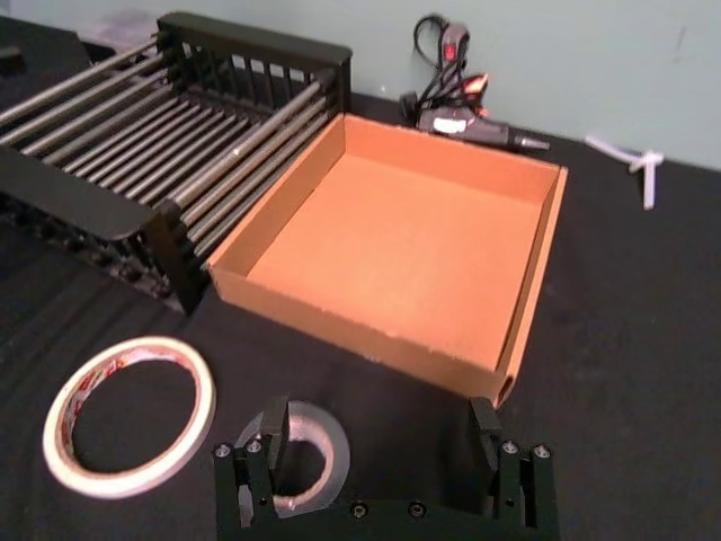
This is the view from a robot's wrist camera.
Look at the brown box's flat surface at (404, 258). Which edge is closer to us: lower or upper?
The lower edge.
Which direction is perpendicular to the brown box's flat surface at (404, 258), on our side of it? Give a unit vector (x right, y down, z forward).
(-0.02, -0.66, -0.75)
